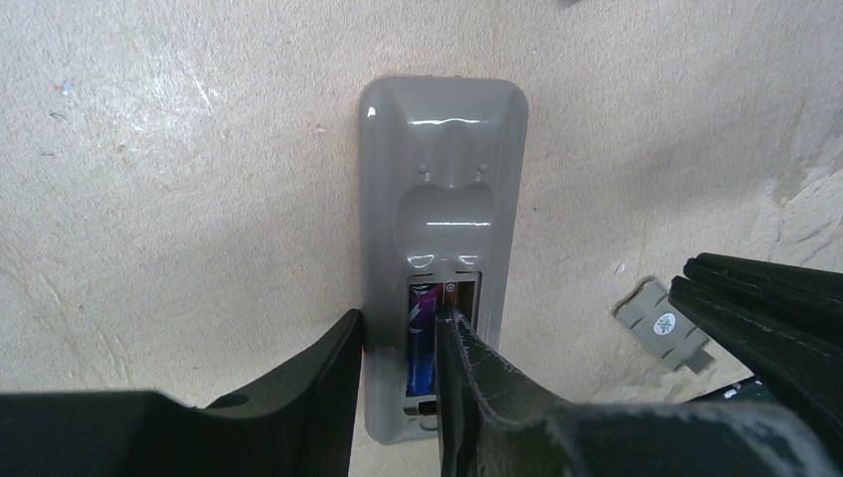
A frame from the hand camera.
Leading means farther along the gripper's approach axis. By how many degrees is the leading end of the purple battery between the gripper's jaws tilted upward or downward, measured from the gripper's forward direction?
upward by 64 degrees
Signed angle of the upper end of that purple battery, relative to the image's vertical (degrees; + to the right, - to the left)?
2
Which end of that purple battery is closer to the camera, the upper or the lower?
the upper end
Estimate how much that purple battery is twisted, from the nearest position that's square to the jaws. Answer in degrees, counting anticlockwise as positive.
-2
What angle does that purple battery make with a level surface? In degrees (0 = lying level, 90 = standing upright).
1 degree
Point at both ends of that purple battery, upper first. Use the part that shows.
(x=423, y=283) and (x=418, y=396)
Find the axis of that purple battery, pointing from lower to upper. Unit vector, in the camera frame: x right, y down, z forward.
(0.04, -0.93, -0.37)
